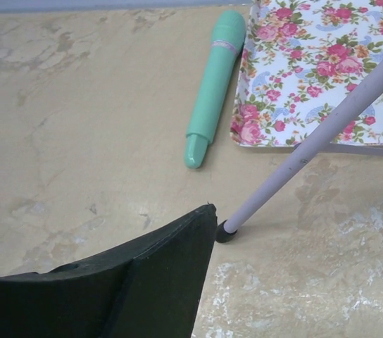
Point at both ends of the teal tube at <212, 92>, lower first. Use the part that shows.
<190, 168> and <235, 11>

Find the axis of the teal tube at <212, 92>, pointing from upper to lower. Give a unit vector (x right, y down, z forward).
[-0.25, 0.92, -0.31]

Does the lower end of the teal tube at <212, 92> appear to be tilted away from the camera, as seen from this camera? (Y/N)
N

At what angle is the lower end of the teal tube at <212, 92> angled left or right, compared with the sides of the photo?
16 degrees left

